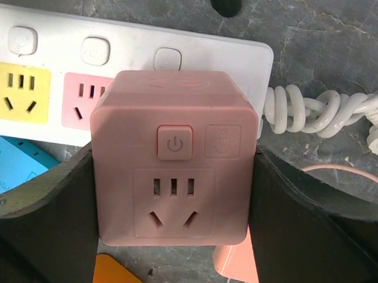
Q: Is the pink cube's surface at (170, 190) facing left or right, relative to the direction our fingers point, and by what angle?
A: 4 degrees right
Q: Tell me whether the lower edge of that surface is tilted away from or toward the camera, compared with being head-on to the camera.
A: away
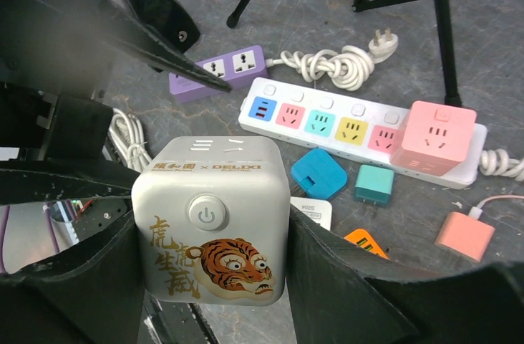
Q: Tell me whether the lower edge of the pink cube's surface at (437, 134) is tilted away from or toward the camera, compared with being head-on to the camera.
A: toward
